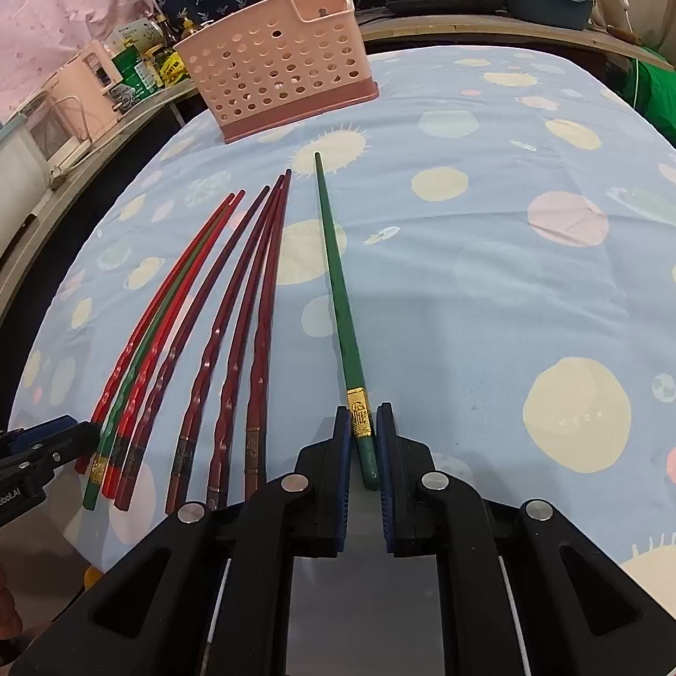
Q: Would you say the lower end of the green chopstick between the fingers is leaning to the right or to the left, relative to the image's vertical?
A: to the right
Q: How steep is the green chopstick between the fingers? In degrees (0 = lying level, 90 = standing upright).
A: 1°
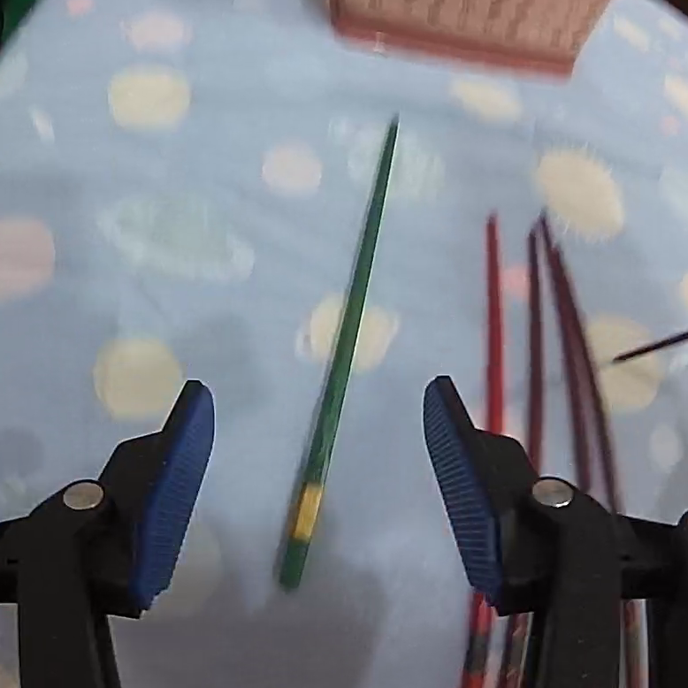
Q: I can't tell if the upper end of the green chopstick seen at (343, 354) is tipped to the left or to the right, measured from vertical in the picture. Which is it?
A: to the right
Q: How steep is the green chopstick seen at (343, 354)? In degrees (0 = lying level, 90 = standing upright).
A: 0°
